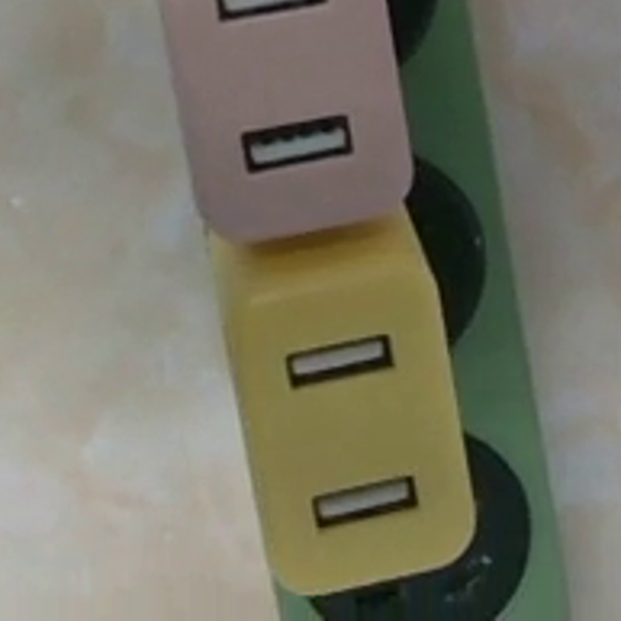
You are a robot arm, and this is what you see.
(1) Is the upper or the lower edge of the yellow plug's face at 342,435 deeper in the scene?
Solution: The lower edge.
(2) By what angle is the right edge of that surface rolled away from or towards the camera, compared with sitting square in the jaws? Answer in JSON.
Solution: {"direction": "away", "degrees": 6}
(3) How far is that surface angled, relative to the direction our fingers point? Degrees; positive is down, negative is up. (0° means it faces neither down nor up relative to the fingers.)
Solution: -45
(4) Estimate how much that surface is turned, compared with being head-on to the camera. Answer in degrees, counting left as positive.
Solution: -8
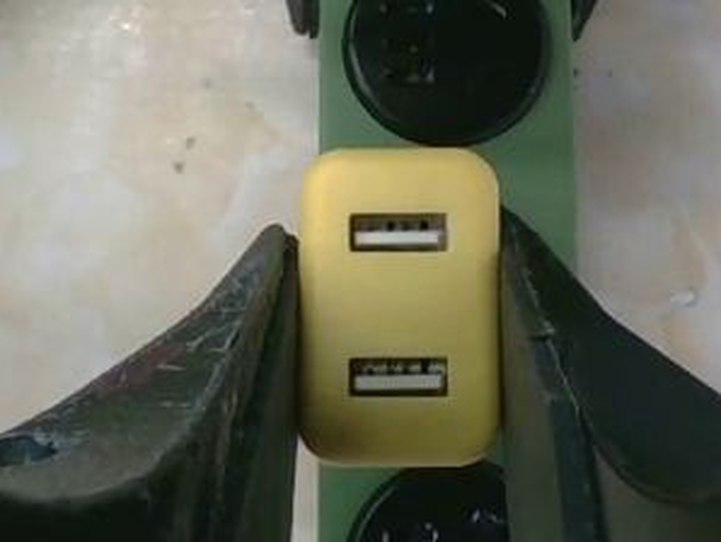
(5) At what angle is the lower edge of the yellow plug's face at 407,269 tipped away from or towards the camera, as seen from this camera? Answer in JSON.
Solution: {"direction": "none", "degrees": 0}
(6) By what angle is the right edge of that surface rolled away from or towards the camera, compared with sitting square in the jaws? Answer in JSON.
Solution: {"direction": "away", "degrees": 3}
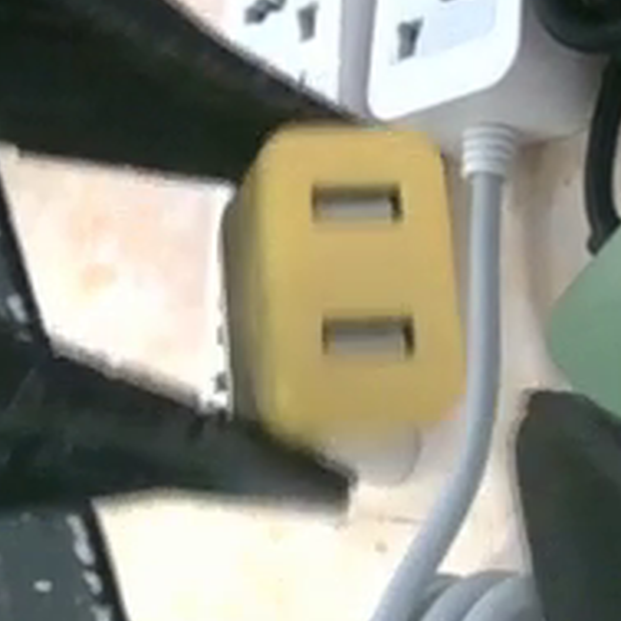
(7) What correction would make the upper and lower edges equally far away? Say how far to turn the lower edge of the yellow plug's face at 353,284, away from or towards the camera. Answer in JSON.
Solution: {"turn": "away", "degrees": 12}
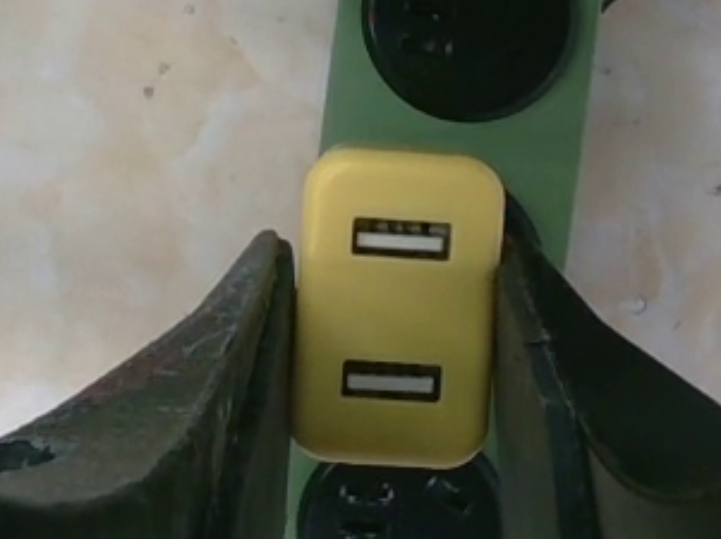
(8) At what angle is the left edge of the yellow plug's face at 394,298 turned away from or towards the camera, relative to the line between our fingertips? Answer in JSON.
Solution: {"direction": "towards", "degrees": 1}
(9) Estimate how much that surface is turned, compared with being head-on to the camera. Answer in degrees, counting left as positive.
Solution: 0
